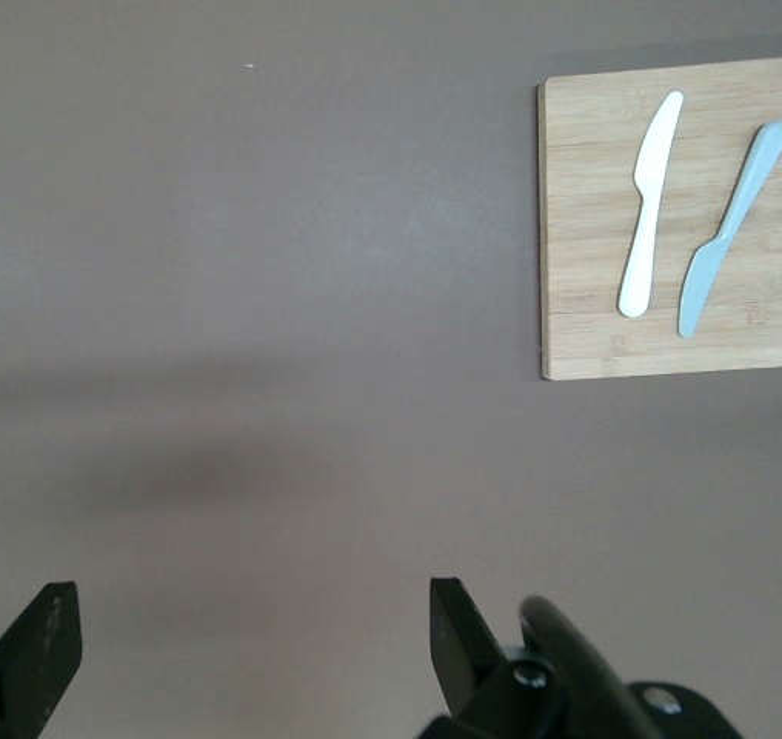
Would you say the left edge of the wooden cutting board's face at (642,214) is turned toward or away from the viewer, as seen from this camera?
Toward

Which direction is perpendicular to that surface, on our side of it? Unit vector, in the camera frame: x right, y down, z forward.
[0.15, 0.14, -0.98]

